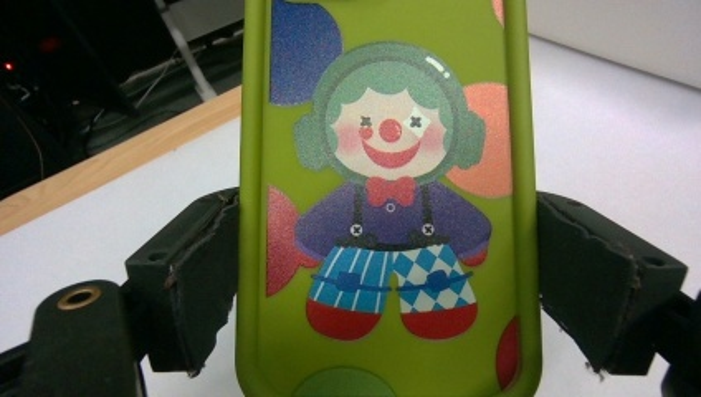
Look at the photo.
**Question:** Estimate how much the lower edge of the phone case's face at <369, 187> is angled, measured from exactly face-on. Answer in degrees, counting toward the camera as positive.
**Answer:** 5

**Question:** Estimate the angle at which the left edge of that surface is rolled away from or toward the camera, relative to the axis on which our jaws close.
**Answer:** away from the camera by 1°

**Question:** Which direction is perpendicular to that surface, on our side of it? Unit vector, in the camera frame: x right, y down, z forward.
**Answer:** [-0.02, -0.05, -1.00]

